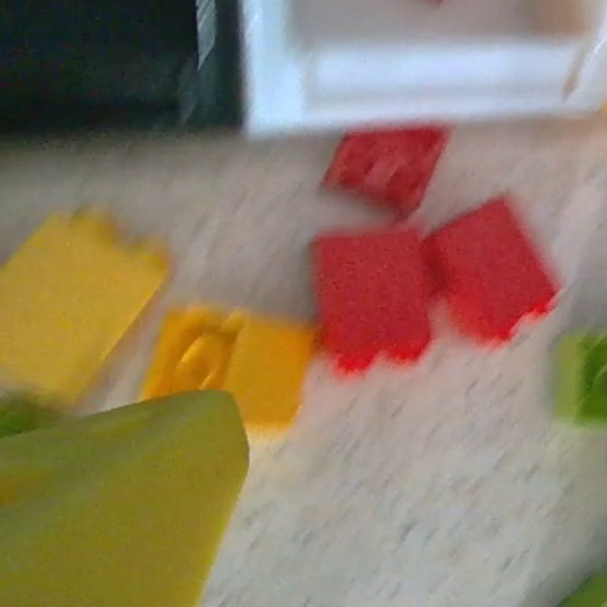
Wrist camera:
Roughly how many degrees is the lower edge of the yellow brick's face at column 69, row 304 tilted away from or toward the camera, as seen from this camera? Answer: Toward by 3°.
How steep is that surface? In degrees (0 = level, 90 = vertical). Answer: 1°.
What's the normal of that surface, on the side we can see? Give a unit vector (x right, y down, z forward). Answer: [0.11, -0.04, -0.99]
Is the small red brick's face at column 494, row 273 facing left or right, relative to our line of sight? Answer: Right.
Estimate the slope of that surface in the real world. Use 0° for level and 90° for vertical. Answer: 1°.
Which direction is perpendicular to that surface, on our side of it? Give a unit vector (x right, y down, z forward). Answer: [0.09, -0.05, -0.99]
